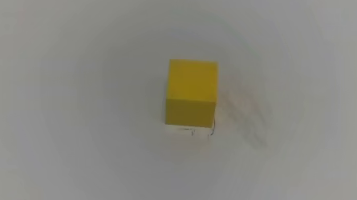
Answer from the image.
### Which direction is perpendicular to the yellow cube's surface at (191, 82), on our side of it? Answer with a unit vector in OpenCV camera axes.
(0.00, -0.53, -0.85)

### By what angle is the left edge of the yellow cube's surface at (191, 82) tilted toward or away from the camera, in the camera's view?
toward the camera by 1°

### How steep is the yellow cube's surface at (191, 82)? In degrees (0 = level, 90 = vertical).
2°

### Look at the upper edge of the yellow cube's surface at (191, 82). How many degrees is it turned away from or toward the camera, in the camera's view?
away from the camera by 34°

